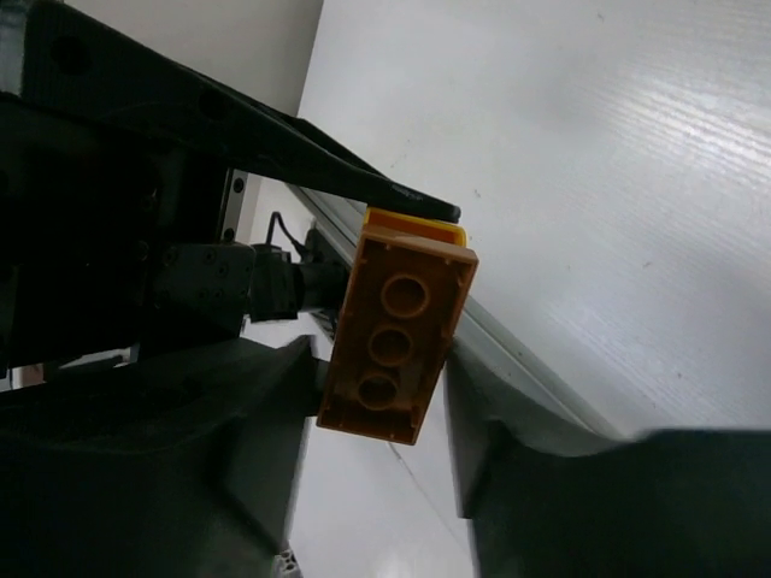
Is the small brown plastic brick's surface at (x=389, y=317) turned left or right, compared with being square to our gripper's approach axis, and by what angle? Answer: Left by 1°.
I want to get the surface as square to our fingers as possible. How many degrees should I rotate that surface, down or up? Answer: Turn it down by 26°.
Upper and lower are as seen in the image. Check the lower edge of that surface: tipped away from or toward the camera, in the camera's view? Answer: Away.
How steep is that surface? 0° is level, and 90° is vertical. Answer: 54°.
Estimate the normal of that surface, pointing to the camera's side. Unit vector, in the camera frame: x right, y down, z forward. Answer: (-0.05, 0.40, -0.91)
